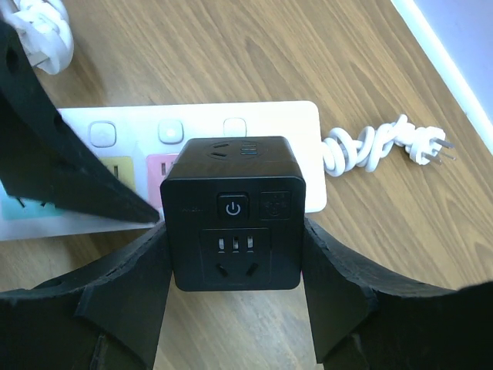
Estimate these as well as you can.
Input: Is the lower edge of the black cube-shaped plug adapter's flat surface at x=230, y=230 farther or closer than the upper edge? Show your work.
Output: Normal (right, down, forward): x=0.02, y=0.30, z=-0.95
Result: farther
